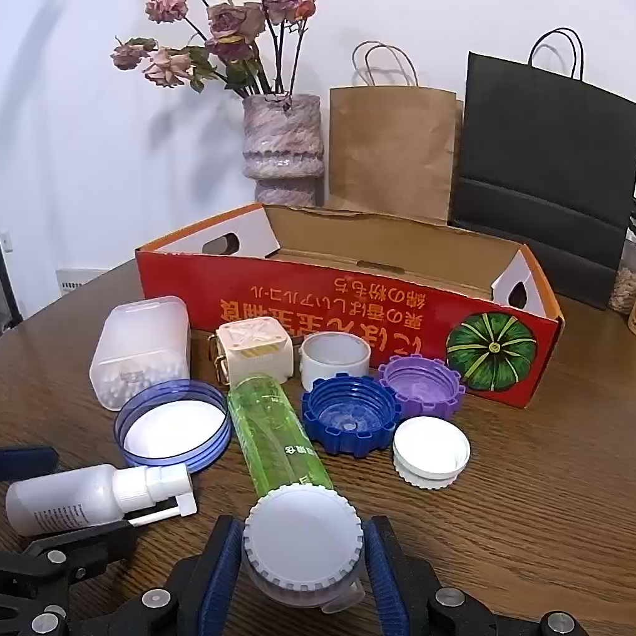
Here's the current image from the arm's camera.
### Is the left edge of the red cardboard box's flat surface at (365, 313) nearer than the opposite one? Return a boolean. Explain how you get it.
Normal (right, down, forward): x=-0.37, y=0.44, z=-0.82
Result: False

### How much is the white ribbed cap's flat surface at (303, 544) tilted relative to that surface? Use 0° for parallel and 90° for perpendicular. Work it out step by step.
Normal (right, down, forward): x=0.03, y=-0.79, z=-0.61
Other normal: x=-0.37, y=0.44, z=-0.82
Result: 82 deg.

